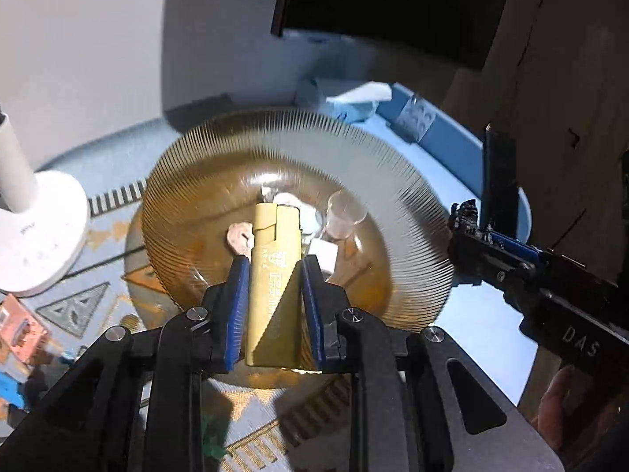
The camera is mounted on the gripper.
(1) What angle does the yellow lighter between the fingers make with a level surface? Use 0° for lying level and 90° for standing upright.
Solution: 11°
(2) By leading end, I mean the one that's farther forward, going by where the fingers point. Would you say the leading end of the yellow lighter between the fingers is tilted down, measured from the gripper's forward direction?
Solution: nope
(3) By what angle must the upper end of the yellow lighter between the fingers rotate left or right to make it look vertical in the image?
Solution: turn it 2° left
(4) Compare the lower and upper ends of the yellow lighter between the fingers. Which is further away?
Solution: upper
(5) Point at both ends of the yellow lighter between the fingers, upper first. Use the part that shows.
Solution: (277, 203) and (272, 368)
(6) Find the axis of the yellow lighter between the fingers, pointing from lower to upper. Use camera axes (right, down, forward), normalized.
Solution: (-0.04, -0.91, 0.42)
